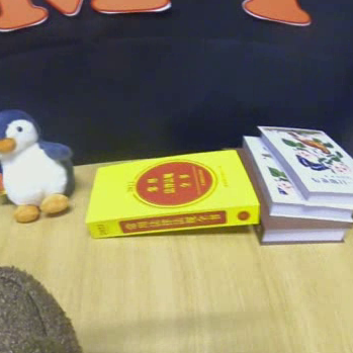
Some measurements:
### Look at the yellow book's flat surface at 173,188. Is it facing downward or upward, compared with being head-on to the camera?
Upward.

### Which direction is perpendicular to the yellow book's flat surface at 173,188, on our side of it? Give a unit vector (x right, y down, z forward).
[-0.14, -0.82, -0.56]

